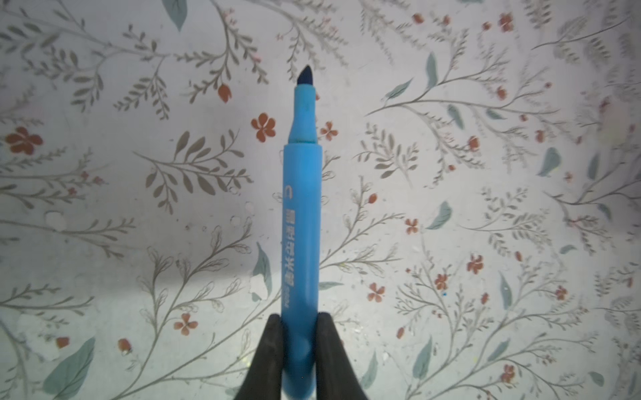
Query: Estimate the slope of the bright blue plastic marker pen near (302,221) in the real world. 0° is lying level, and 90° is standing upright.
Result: 3°.
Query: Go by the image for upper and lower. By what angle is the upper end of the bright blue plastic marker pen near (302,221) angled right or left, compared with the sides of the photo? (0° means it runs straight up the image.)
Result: 1° right.
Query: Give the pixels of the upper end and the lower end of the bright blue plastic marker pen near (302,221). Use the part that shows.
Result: (304,65) and (298,399)
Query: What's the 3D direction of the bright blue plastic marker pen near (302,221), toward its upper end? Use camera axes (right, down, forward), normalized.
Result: [0.02, -1.00, -0.04]
